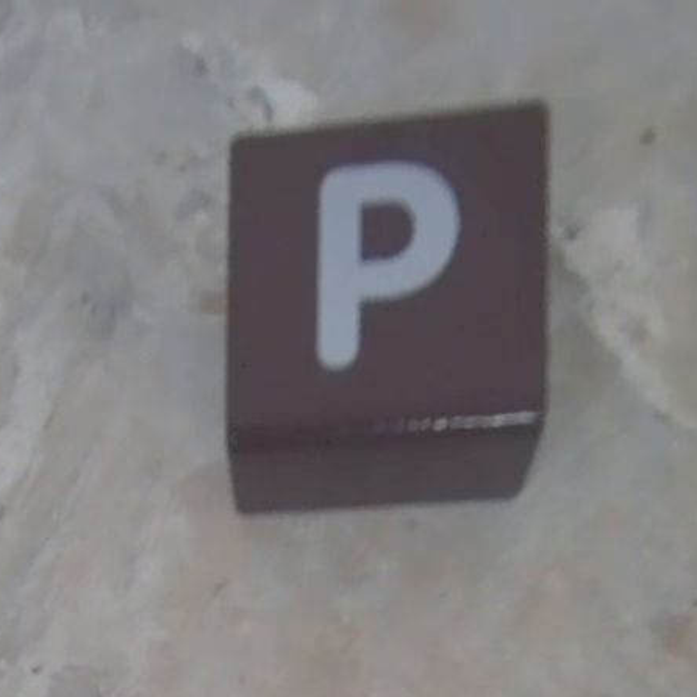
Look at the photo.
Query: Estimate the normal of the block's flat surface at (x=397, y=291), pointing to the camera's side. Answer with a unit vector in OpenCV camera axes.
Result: (0.00, -0.51, -0.86)
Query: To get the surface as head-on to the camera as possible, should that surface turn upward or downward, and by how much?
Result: turn it down by 33°
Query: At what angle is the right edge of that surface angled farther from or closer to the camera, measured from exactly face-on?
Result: farther by 2°
